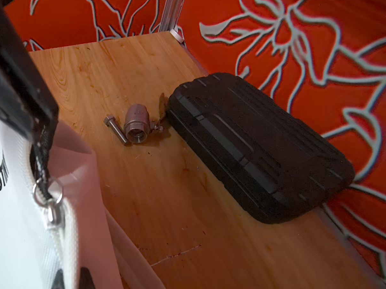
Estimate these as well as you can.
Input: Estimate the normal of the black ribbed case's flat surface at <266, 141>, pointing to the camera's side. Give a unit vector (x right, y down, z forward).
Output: [0.35, -0.60, -0.72]
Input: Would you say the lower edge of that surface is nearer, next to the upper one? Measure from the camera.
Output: yep
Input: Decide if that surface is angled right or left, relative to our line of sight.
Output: right
